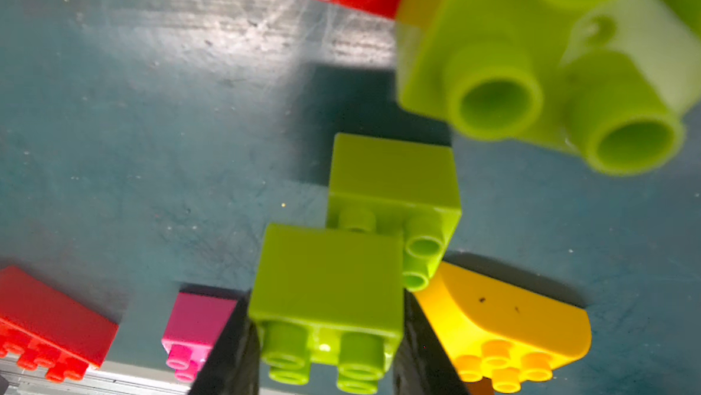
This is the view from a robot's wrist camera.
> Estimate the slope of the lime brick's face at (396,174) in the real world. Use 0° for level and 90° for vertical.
88 degrees.
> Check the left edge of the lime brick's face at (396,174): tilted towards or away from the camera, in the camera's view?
Towards.
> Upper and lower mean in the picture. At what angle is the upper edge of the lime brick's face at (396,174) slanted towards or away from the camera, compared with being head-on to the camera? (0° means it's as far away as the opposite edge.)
Away by 38 degrees.
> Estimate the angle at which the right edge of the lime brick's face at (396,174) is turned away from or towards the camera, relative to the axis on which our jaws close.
Away by 3 degrees.
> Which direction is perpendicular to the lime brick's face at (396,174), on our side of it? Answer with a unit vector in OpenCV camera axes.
(0.12, -0.56, -0.82)
